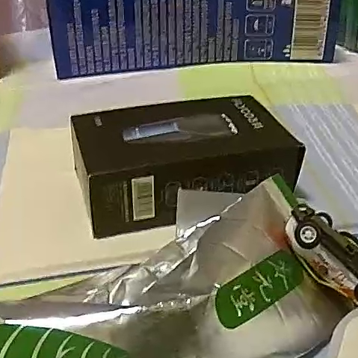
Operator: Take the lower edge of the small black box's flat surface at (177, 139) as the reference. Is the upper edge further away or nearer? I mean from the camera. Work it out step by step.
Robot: Normal (right, down, forward): [0.01, -0.82, -0.57]
Result: further away
